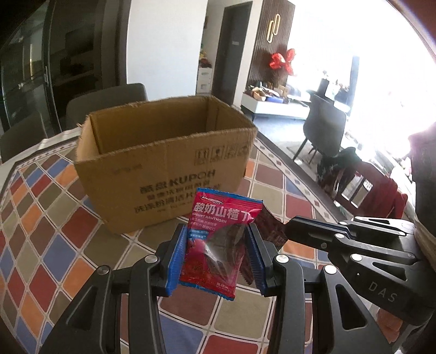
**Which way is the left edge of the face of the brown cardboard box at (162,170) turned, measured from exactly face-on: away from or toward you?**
toward me

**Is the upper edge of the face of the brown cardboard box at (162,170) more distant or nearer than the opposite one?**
nearer

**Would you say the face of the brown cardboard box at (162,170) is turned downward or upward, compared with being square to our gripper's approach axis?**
downward

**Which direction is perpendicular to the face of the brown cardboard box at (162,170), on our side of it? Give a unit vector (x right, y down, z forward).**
x=0.47, y=0.65, z=-0.60

